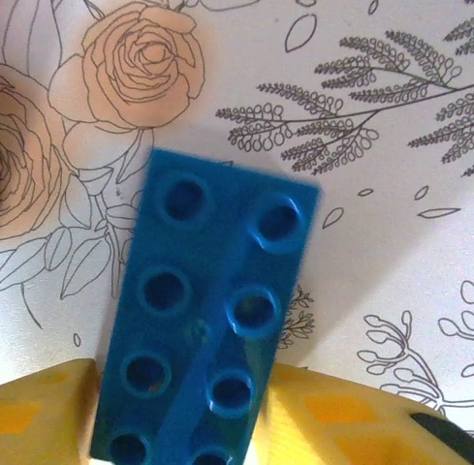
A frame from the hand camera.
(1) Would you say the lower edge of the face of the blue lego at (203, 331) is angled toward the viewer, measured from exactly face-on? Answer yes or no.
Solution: no
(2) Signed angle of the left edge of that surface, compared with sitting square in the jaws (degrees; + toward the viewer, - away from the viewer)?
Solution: -2
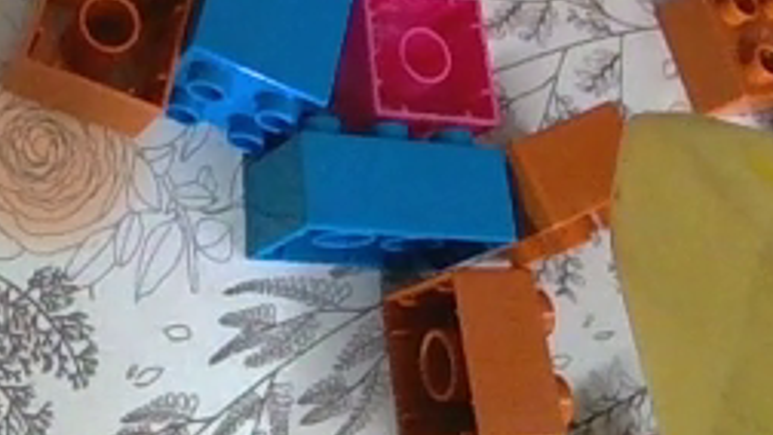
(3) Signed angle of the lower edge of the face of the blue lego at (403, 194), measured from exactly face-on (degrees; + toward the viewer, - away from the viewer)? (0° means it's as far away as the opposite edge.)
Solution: 16
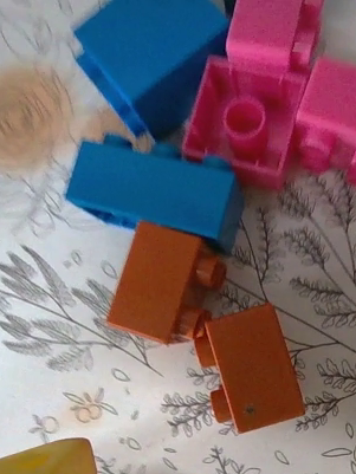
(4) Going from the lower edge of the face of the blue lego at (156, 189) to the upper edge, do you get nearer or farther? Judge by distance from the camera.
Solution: farther
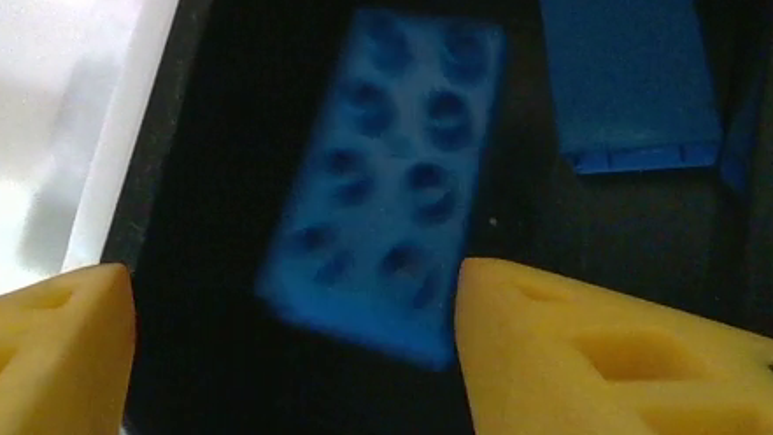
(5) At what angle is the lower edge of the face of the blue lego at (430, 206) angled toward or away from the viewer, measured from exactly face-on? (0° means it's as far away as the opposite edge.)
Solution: toward by 6°
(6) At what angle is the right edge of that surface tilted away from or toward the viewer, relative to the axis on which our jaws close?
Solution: toward by 27°
